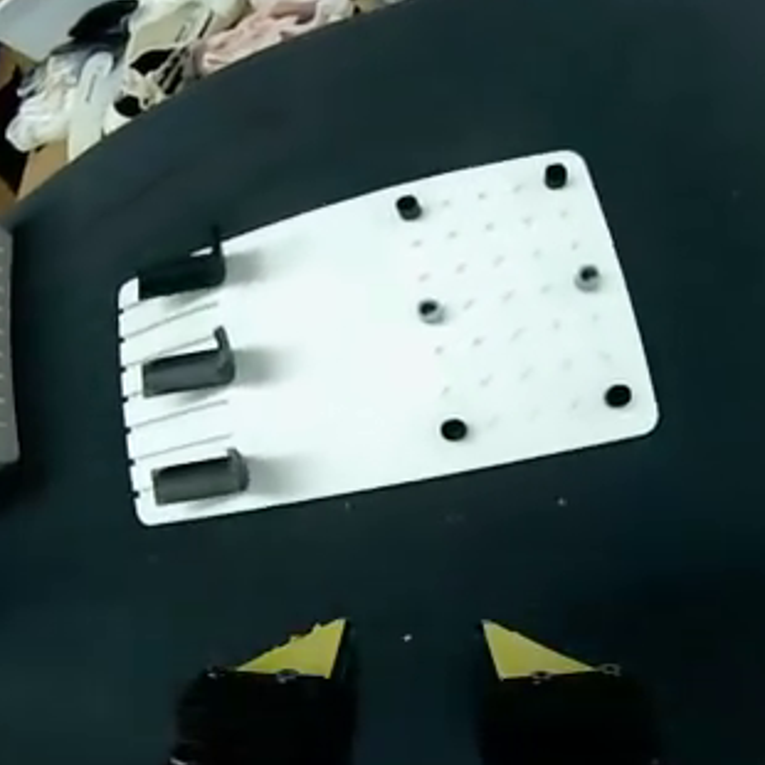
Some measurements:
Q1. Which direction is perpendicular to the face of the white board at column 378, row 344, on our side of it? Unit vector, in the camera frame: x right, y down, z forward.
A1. x=-0.25, y=-0.14, z=-0.96

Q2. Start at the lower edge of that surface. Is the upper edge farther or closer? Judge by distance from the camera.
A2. farther

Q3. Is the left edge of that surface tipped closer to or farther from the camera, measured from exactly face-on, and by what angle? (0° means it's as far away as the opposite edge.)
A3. 15 degrees farther

